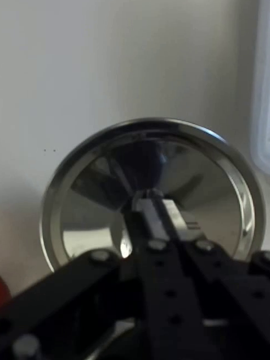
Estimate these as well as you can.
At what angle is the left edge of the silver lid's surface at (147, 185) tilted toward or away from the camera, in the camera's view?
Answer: 6° toward
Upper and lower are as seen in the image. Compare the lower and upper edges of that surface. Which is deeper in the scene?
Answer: Lower
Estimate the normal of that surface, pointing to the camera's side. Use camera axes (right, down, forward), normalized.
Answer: (0.07, 0.30, -0.95)
